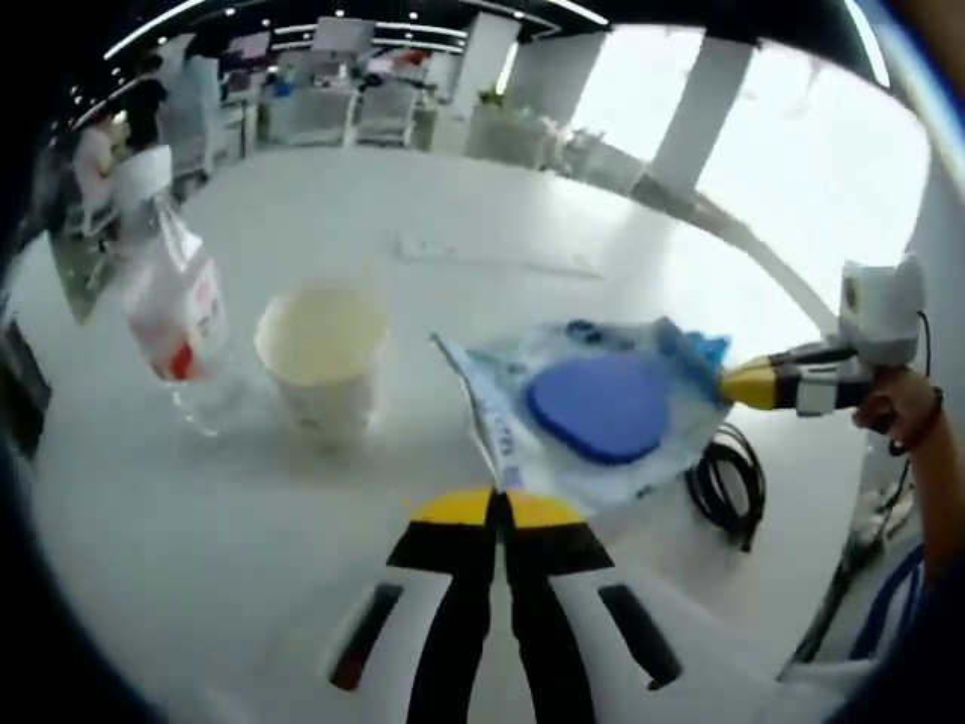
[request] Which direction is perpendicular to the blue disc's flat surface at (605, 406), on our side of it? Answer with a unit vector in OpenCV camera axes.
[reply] (0.21, -0.65, -0.73)
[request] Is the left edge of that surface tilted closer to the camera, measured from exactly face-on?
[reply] Yes
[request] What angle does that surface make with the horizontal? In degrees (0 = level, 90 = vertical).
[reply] 1°
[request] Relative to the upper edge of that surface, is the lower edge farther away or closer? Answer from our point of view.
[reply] Closer
